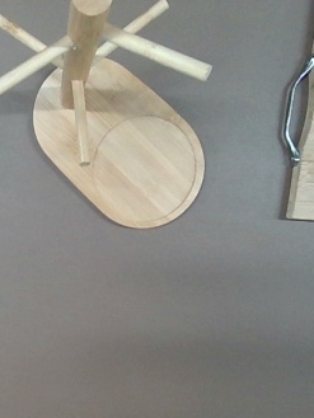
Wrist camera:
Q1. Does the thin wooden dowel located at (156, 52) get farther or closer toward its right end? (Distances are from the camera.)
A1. Closer.

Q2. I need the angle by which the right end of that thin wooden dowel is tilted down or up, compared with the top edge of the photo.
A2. Down by 22 degrees.

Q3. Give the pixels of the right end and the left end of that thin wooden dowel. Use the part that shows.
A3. (209, 74) and (102, 30)

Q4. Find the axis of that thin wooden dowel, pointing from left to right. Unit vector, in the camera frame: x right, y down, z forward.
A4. x=0.86, y=0.47, z=-0.19

